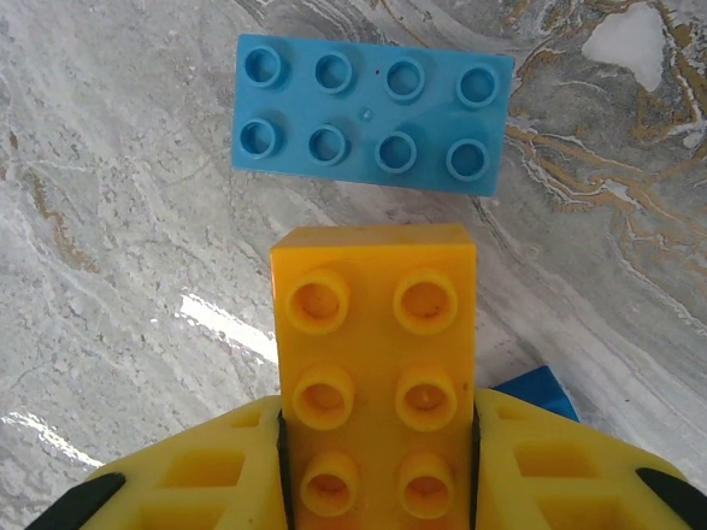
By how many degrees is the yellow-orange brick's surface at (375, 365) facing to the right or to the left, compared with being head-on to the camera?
2° to the left.
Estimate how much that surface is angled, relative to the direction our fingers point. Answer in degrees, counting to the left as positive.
2
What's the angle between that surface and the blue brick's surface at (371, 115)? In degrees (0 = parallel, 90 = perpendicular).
4°.
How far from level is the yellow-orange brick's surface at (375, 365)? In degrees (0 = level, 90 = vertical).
4°.
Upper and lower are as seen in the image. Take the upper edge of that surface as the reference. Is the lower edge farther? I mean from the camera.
Yes.
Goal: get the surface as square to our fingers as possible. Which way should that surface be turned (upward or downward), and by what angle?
Turn it 18° downward.
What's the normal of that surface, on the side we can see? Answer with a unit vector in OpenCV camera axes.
x=-0.07, y=0.18, z=-0.98
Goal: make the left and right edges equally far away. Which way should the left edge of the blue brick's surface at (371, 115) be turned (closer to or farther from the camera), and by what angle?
Turn it 5° closer to the camera.
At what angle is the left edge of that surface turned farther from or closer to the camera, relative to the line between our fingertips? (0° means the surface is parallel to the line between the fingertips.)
5° farther from the camera.
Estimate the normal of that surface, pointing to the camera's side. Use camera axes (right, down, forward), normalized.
x=-0.13, y=0.20, z=-0.97
